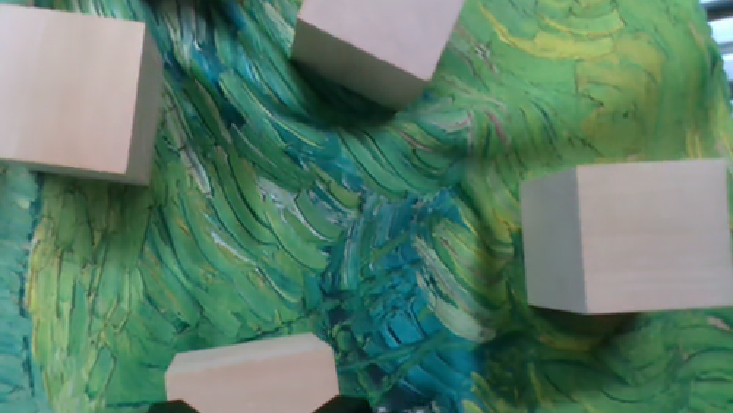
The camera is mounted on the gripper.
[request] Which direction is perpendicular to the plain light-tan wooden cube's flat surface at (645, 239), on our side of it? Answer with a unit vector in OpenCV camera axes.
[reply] x=0.17, y=-0.07, z=-0.98
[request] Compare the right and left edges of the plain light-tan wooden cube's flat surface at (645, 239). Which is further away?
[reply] the right edge
